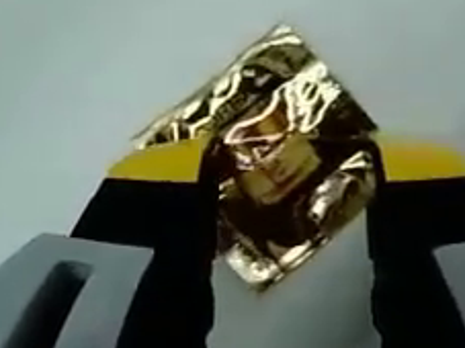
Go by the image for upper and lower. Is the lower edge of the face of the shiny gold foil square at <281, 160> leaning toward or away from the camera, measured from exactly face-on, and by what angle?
Away from the camera by 2 degrees

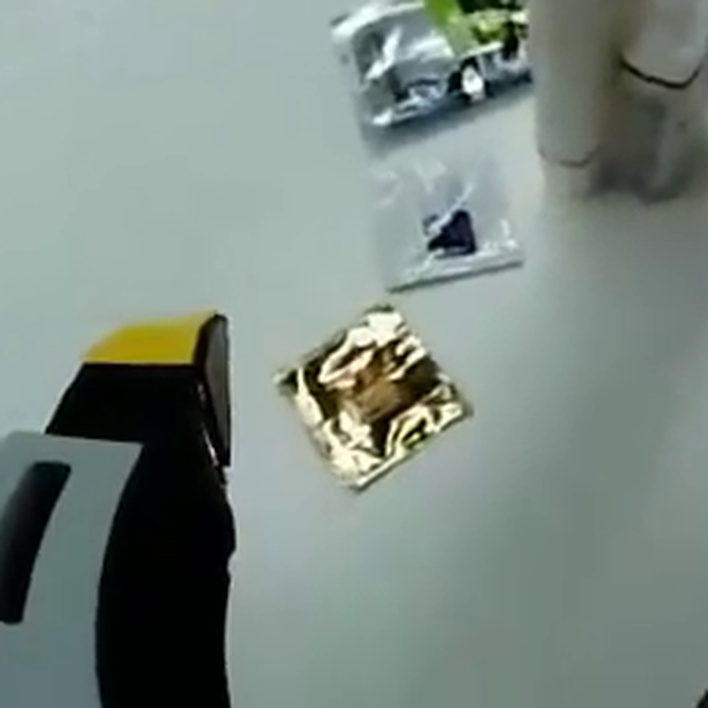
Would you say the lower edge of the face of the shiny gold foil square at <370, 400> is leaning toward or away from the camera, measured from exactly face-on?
Toward the camera

